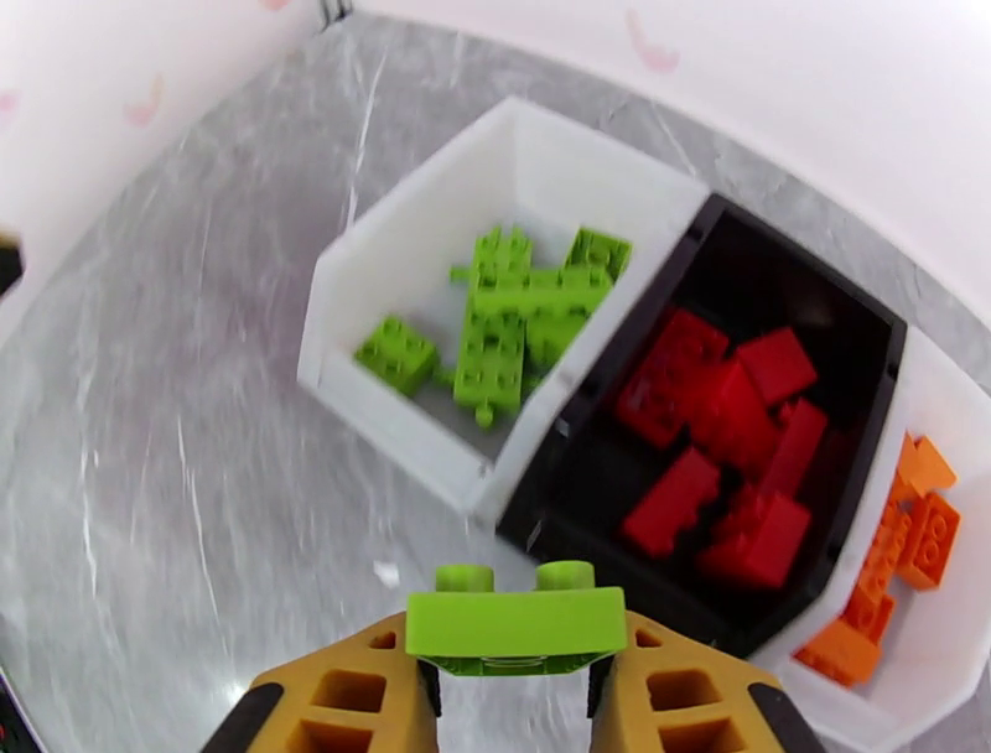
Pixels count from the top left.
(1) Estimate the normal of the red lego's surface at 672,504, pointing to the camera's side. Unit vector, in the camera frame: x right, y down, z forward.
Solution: x=-0.03, y=-0.35, z=-0.94
